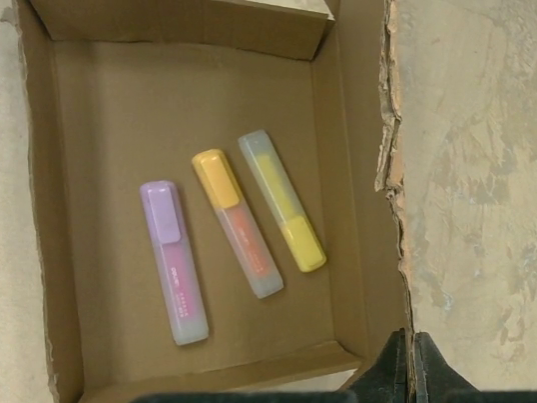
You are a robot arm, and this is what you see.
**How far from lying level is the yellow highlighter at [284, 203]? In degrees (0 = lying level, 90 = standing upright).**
1°

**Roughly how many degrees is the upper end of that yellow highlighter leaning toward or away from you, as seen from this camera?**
away by 7°

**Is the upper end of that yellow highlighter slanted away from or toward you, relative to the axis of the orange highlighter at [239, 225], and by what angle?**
away by 4°

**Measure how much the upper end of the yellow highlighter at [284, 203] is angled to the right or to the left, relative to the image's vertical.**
left by 25°

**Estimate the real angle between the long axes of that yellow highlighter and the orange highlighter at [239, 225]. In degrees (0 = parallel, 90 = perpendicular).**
5°

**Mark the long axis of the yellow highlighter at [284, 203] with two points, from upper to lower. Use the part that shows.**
[250, 133] and [315, 269]

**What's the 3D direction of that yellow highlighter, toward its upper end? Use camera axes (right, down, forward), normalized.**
[-0.41, -0.90, 0.14]

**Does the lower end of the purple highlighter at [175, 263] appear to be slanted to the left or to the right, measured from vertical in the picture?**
right

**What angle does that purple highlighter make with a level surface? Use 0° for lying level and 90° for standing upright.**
3°

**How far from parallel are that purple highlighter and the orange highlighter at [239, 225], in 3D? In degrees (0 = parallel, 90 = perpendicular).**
13°

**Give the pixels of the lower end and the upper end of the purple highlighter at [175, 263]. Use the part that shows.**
[192, 342] and [157, 181]

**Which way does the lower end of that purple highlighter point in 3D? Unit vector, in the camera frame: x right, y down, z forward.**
[0.17, 0.98, -0.12]

